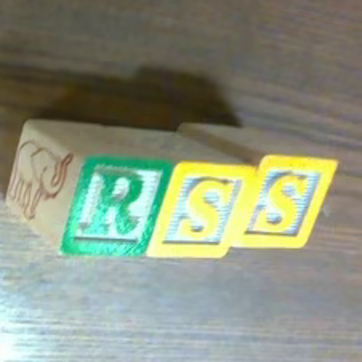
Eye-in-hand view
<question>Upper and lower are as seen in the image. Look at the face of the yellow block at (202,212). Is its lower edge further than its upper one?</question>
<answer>yes</answer>
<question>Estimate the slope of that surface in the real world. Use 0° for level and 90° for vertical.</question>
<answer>1 degree</answer>
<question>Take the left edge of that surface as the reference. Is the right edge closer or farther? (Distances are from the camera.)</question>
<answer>farther</answer>
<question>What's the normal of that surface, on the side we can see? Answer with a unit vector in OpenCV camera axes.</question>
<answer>[0.68, 0.38, -0.63]</answer>
